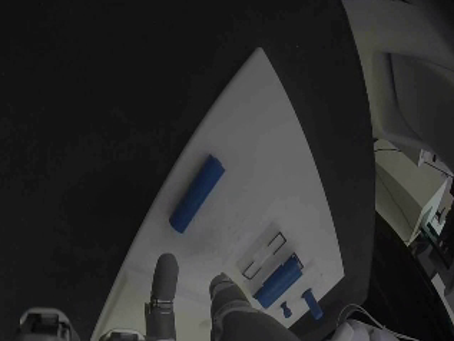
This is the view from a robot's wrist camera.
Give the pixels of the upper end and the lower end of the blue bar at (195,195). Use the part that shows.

(218,161) and (174,228)

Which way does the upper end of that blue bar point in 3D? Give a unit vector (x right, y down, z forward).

(0.66, -0.75, 0.00)

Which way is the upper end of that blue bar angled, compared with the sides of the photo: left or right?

Right.

